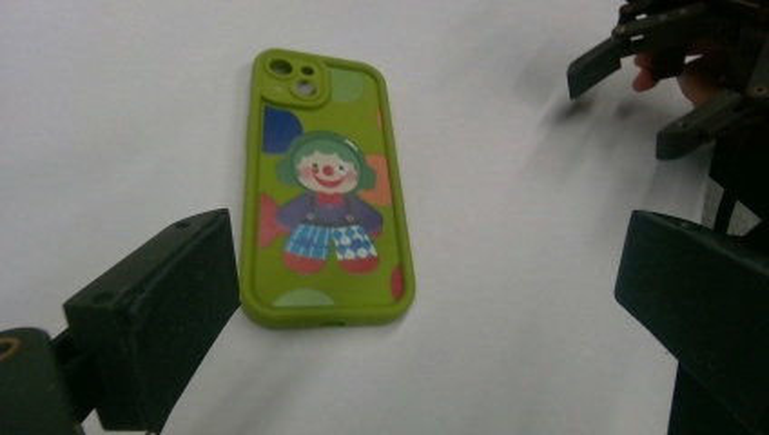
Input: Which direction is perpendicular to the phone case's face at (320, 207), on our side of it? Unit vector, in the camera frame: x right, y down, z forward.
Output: (0.30, -0.45, -0.84)
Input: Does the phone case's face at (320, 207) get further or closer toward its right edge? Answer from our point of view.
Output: Further
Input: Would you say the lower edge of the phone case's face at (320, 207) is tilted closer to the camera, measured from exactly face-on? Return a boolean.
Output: True
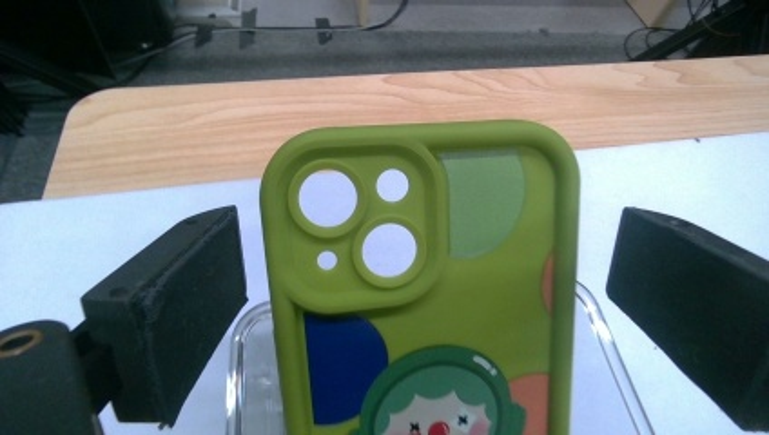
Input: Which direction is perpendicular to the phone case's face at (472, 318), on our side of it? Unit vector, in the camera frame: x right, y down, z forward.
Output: (0.08, 0.15, -0.99)
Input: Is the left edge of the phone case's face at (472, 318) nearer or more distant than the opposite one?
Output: Nearer
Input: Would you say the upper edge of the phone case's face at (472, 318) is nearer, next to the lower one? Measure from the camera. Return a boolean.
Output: True
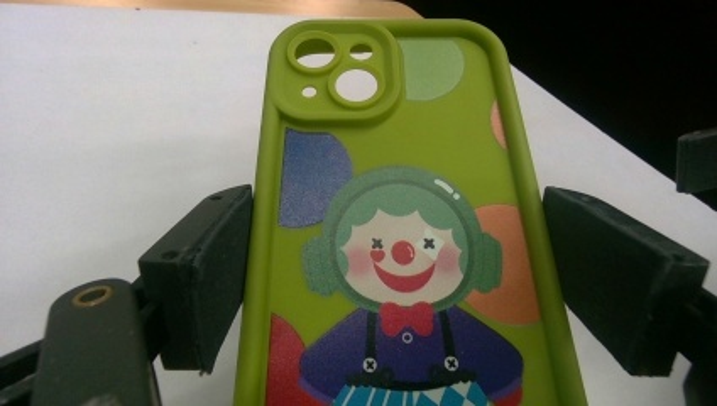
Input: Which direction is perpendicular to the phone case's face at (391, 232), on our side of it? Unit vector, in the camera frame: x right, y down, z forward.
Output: (0.01, -0.39, -0.92)
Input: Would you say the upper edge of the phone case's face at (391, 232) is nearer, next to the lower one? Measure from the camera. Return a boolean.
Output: False
